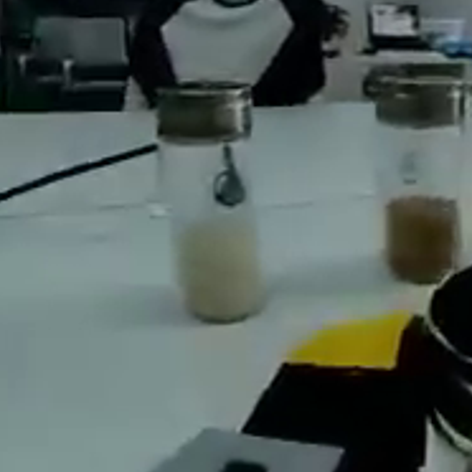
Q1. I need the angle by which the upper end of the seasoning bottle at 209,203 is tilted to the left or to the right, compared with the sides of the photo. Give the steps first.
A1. Ends: upper 201,84; lower 228,321
Result: 7° left

